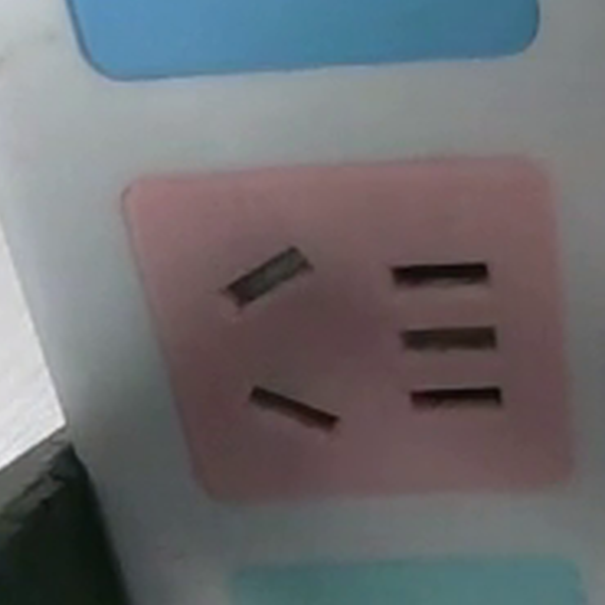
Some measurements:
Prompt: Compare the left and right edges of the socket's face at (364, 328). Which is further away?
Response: the left edge

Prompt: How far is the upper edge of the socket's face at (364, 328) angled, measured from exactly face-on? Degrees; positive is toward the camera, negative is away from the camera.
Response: 34

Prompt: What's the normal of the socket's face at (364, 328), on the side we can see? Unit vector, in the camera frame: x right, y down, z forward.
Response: [-0.18, 0.53, -0.83]

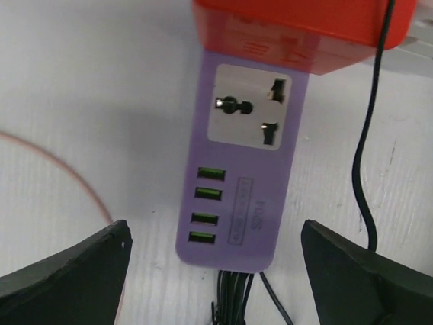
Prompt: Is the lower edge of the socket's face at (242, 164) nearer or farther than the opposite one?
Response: farther

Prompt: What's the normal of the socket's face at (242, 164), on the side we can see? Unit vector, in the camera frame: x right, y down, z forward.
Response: [0.04, 0.14, -0.99]

